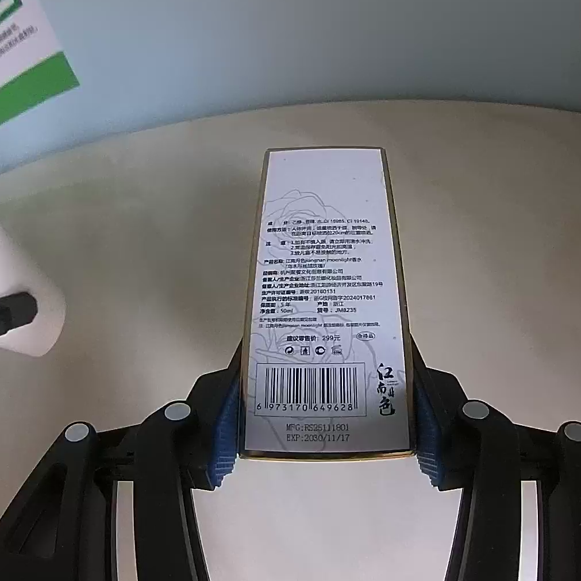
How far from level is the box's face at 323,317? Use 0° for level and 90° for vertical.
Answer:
9°
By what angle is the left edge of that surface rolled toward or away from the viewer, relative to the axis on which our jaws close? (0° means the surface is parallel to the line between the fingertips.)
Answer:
0°
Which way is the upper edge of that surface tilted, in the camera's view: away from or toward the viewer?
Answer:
away
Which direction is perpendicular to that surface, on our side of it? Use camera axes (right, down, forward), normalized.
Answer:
(-0.08, -0.39, -0.92)
